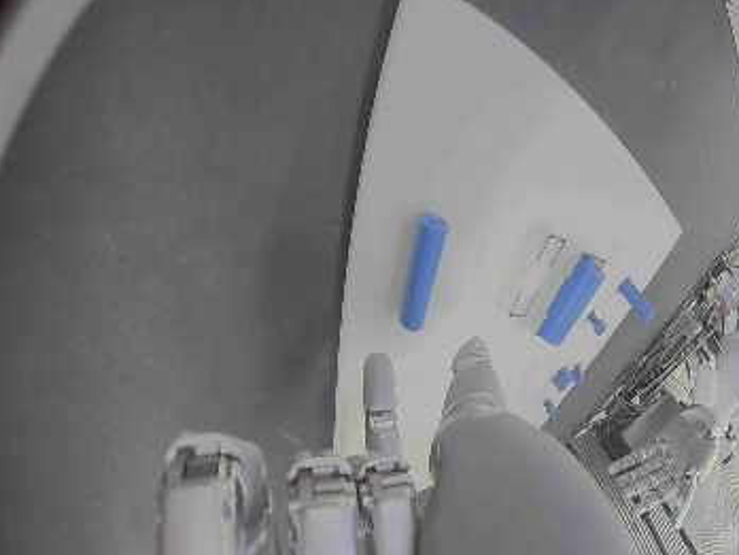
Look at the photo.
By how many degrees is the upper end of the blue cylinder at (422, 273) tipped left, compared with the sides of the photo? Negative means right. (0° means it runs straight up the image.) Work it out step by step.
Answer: Ends: upper (435, 215); lower (410, 330)
Result: -13
